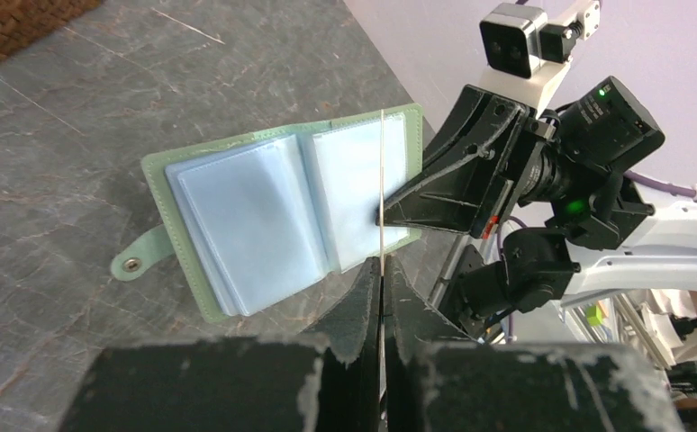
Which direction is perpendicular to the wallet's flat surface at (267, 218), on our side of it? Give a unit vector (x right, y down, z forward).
[0.40, 0.33, -0.85]
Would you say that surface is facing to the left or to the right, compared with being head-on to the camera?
right
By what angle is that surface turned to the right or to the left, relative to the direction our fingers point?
32 degrees right
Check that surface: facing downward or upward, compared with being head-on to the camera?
down
